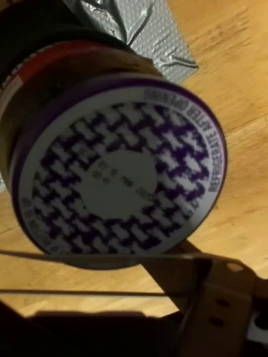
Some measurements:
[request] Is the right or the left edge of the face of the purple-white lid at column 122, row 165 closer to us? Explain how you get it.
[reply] Normal (right, down, forward): (0.33, 0.42, -0.85)
Result: Left
